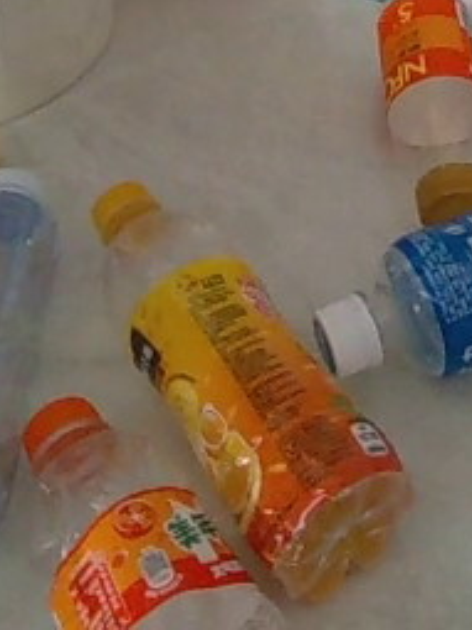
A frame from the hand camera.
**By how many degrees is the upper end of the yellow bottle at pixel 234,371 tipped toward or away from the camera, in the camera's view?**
38 deg away

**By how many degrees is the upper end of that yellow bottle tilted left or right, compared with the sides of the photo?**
33 deg left

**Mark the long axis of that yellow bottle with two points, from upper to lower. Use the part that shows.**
115,185 and 362,569

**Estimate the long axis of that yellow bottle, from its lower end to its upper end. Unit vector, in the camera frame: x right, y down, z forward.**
(-0.45, -0.63, 0.63)

